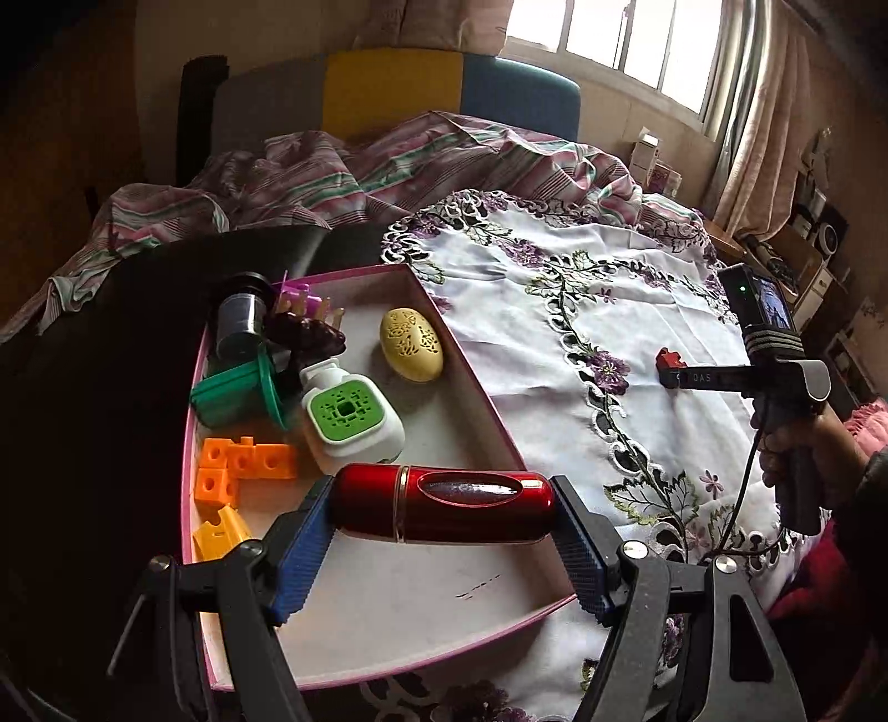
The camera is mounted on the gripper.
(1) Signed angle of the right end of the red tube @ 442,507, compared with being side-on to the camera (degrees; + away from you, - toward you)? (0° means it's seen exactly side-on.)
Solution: 3
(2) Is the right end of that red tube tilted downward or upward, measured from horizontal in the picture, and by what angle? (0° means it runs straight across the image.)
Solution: down by 3 degrees
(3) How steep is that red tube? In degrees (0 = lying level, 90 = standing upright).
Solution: 3 degrees
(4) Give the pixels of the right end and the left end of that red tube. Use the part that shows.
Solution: 554,509 and 331,496
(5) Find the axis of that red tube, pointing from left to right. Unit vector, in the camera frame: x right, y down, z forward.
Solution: [1.00, 0.07, 0.02]
